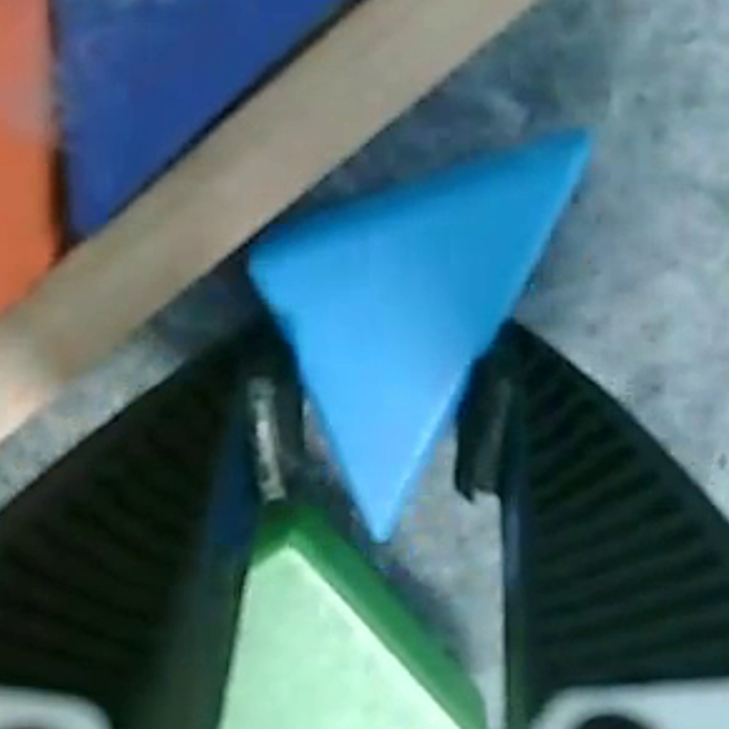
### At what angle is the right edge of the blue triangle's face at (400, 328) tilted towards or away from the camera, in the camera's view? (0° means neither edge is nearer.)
0°

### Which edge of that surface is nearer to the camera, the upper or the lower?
Upper

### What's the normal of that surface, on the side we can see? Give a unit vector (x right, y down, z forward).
(-0.03, 0.44, -0.90)

